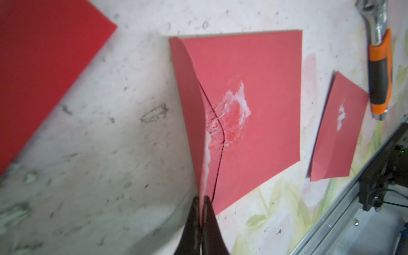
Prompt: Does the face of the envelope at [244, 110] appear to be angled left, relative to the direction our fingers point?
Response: no

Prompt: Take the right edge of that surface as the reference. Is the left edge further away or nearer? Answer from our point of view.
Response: nearer

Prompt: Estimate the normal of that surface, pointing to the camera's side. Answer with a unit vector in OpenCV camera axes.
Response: (0.46, 0.19, -0.87)

